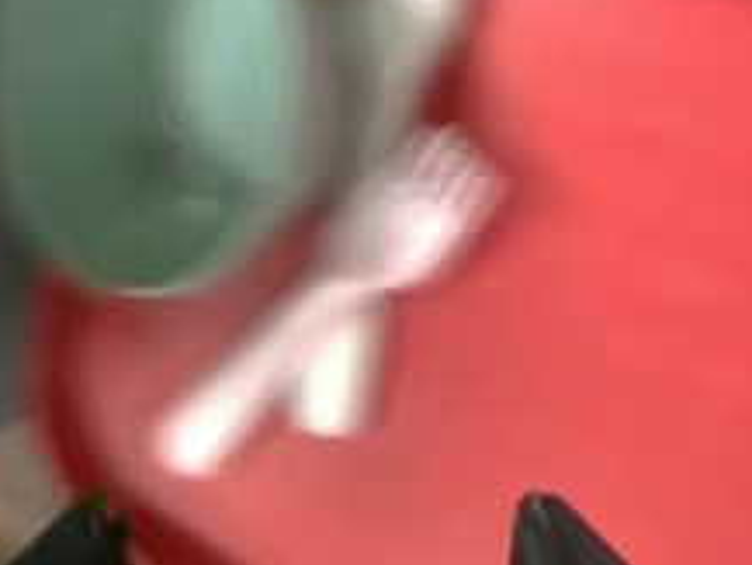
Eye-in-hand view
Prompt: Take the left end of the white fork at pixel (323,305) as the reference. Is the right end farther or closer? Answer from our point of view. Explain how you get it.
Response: Ends: right (477,151); left (162,464)
Axis, left to right (right, down, forward): x=0.60, y=-0.58, z=-0.55
Result: Closer

